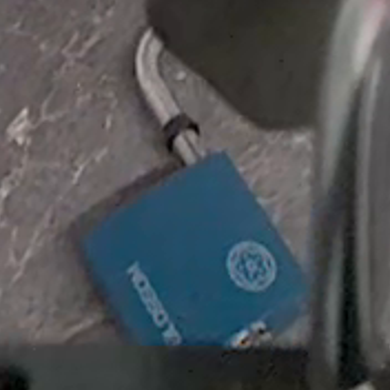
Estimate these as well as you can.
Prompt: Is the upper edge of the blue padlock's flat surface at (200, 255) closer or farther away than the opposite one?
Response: farther away

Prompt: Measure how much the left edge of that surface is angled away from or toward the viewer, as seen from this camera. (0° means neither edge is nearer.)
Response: 0 degrees

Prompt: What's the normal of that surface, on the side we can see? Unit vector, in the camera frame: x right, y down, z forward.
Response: [0.00, -0.47, -0.88]

